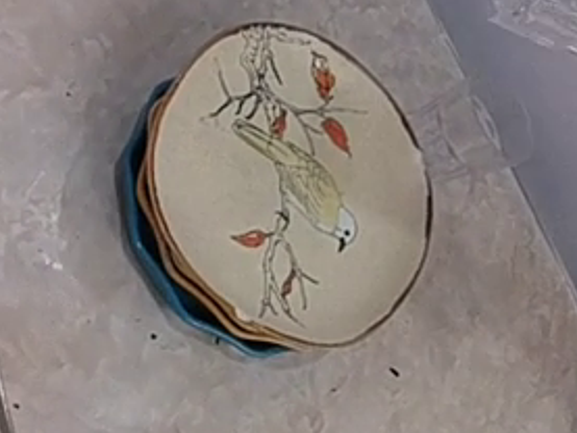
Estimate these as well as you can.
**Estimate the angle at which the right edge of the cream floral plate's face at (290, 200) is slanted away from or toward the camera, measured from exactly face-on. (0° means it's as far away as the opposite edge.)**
34 degrees away from the camera

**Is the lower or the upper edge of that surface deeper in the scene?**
the upper edge

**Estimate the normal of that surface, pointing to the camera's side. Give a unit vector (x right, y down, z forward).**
[0.54, -0.24, -0.81]

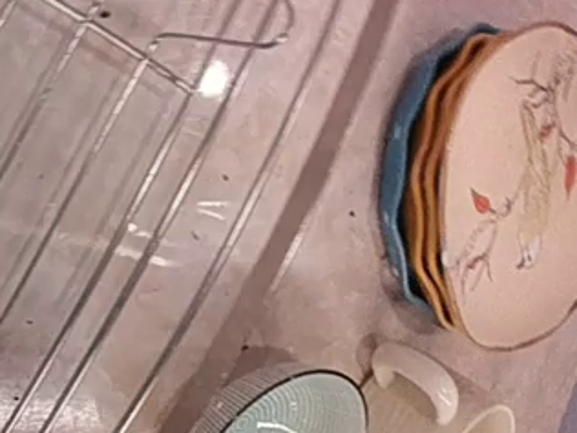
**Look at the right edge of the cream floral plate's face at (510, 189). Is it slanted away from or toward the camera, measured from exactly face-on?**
away from the camera

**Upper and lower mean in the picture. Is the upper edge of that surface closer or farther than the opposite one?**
closer

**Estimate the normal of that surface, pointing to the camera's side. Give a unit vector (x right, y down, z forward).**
[0.53, 0.19, -0.83]

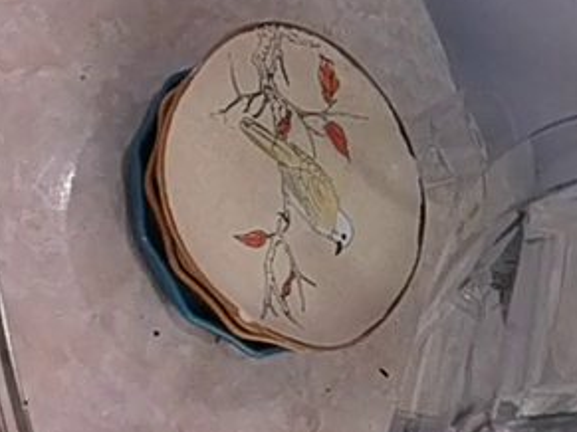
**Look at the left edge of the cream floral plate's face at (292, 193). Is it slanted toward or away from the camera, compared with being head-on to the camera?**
toward the camera

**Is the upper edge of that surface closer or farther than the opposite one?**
farther

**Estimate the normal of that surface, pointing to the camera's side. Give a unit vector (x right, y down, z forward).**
[0.58, -0.20, -0.79]

